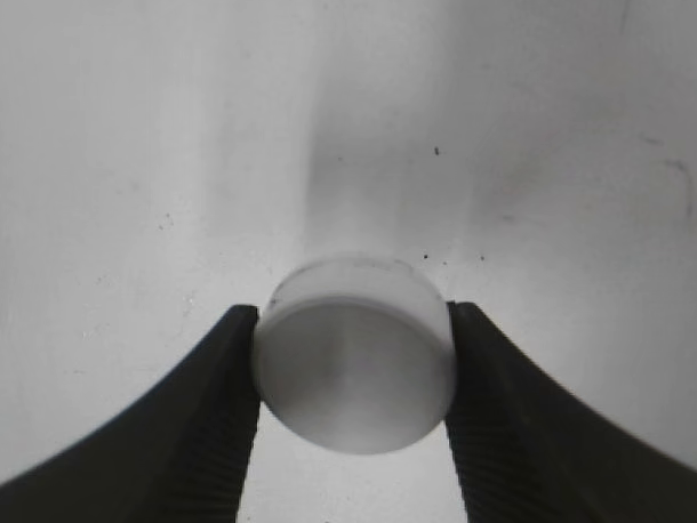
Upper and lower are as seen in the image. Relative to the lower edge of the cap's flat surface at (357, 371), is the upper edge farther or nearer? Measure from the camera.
nearer

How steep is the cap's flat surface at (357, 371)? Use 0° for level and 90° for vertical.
6 deg

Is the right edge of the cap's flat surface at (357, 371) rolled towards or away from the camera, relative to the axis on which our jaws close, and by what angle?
towards by 7 deg

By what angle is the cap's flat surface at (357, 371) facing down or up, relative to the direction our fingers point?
up by 5 deg

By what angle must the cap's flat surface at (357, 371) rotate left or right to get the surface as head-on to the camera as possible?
turn it right by 7 deg

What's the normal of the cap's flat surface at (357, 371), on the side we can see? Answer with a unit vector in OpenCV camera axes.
x=-0.12, y=0.38, z=-0.92

